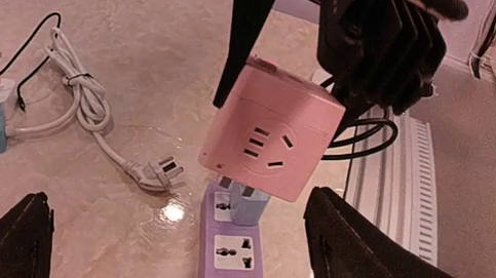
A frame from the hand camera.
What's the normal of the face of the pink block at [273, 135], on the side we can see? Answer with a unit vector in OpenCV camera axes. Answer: x=-0.01, y=0.30, z=-0.95
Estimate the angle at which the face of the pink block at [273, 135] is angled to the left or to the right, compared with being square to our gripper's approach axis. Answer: left by 13 degrees
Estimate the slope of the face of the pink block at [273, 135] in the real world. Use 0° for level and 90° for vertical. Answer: 65 degrees
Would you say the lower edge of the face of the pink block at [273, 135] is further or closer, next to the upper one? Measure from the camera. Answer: further
